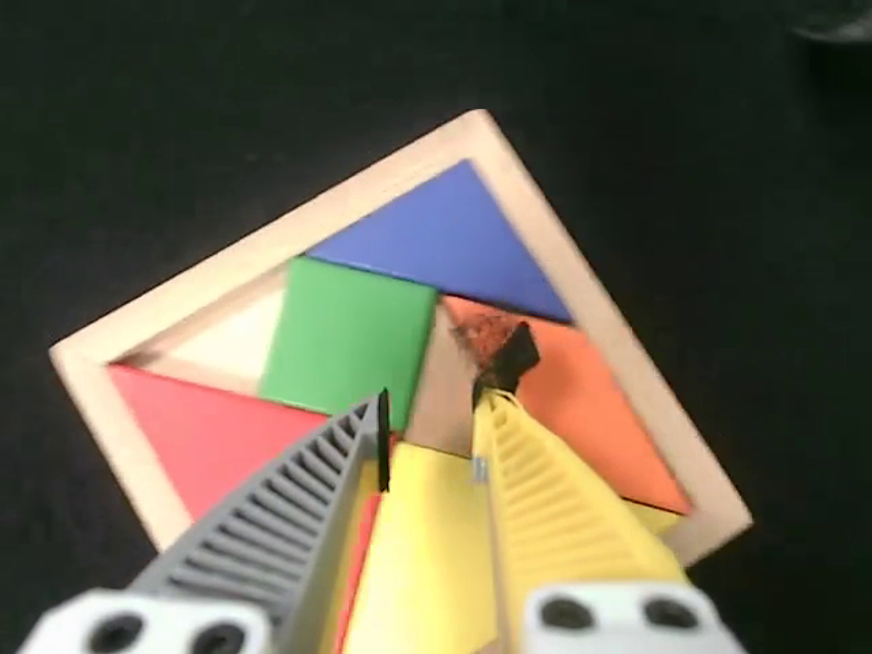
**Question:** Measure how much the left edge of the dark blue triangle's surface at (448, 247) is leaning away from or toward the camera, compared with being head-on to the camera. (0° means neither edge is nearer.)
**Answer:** 4 degrees toward the camera

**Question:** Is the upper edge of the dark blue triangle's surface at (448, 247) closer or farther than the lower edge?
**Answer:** Farther

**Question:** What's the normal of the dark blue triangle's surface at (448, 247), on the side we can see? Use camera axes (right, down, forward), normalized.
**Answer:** [0.05, -0.12, -0.99]

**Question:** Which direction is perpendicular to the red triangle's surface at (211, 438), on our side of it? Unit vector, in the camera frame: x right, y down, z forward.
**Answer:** [0.03, -0.13, -0.99]

